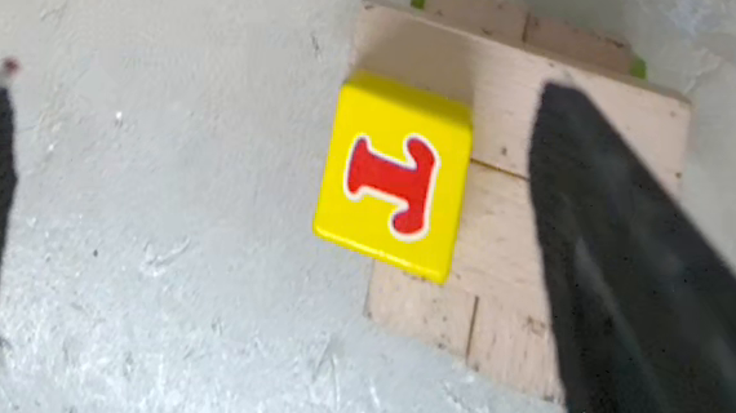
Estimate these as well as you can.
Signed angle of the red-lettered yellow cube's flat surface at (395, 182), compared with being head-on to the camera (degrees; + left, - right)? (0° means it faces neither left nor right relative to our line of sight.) 6
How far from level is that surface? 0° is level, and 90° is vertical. 1 deg
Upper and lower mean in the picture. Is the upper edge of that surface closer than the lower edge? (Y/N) Y
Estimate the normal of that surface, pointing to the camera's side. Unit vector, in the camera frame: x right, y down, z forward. (-0.14, 0.26, -0.96)
